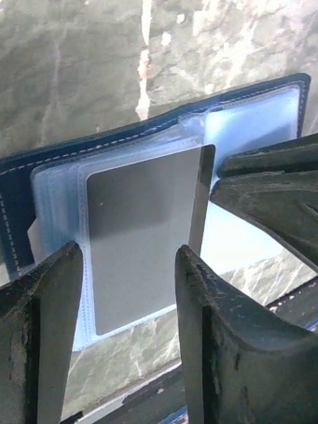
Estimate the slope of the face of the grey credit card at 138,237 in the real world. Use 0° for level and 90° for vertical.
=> 4°
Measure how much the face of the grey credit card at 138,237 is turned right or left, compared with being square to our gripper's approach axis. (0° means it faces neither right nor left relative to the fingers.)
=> right by 32°
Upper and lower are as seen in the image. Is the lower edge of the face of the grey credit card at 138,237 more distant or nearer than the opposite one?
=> more distant
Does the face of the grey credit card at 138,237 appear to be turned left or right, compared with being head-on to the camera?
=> right
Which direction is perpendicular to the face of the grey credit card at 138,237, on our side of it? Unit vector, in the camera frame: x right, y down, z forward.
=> x=0.53, y=0.48, z=-0.70
